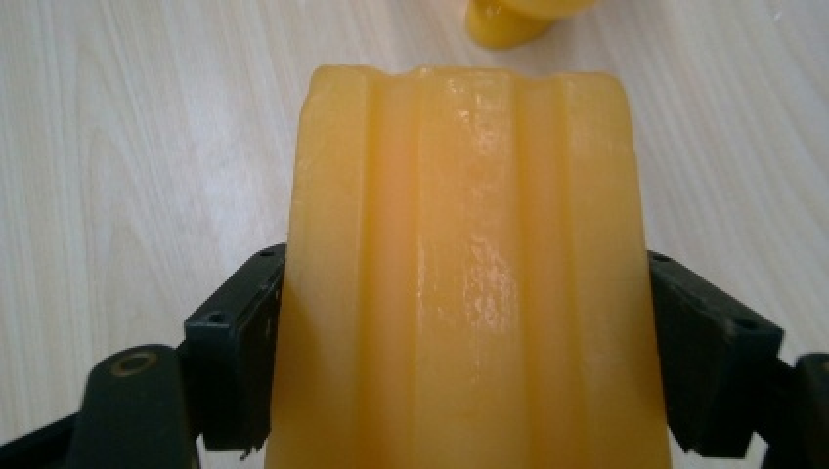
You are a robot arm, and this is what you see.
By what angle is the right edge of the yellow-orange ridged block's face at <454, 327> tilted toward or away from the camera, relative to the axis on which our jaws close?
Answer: Toward by 2°
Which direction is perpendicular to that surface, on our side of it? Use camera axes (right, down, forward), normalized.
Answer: x=-0.02, y=-0.16, z=-0.99
